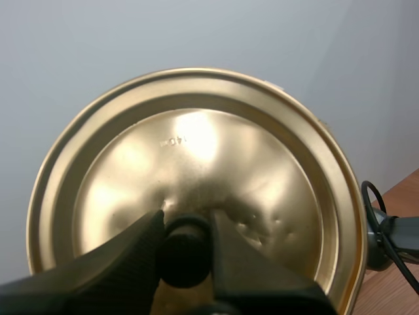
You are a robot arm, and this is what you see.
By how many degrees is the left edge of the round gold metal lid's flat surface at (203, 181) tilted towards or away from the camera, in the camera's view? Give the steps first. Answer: Normal (right, down, forward): (-0.05, 0.01, -1.00)
Result: 4° away.
